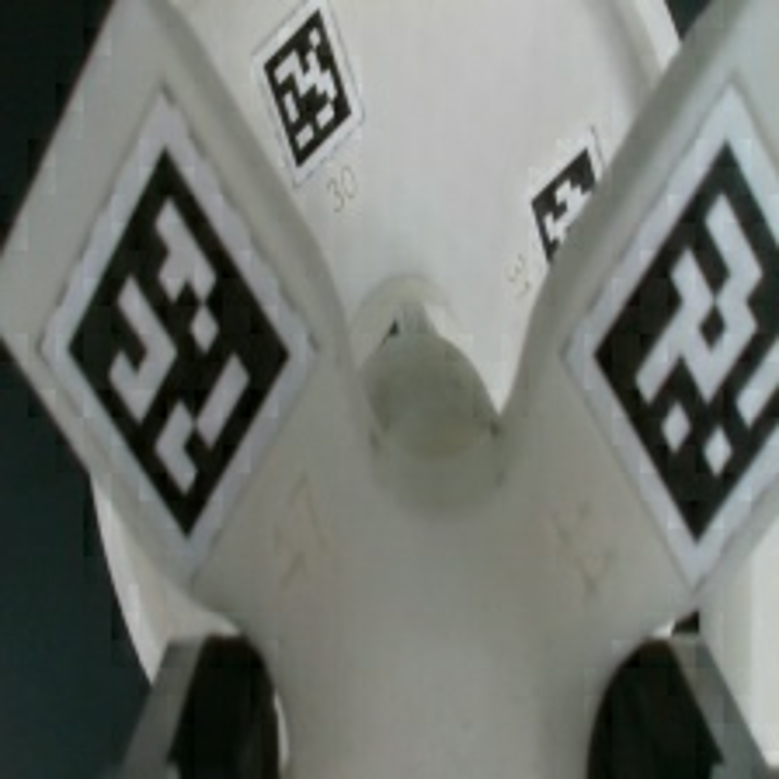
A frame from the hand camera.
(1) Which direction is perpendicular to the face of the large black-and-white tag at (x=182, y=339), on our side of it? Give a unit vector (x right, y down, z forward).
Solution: (0.01, 0.33, -0.94)
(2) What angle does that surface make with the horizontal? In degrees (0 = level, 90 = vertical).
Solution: 5 degrees.
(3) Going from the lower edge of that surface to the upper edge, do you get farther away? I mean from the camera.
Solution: No.
